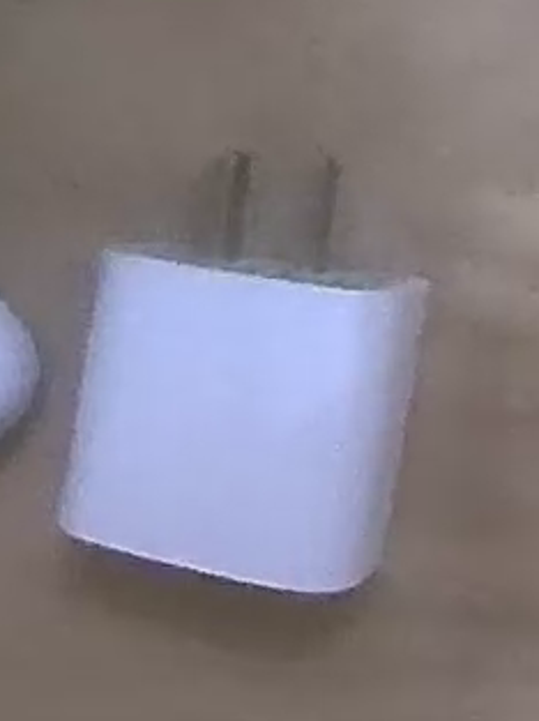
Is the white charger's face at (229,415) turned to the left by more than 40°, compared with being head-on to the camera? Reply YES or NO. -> NO
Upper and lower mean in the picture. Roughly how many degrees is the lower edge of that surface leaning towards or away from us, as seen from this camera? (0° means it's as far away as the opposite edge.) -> Away by 12°.
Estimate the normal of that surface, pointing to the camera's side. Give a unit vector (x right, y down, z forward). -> [-0.24, 0.17, -0.96]
